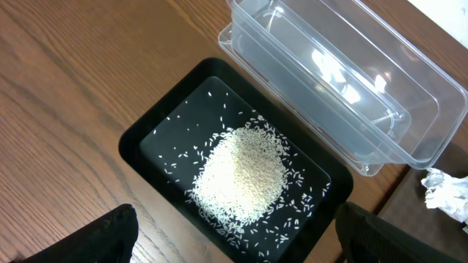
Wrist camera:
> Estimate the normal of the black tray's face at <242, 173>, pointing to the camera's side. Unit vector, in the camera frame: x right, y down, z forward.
x=0.12, y=-0.22, z=-0.97
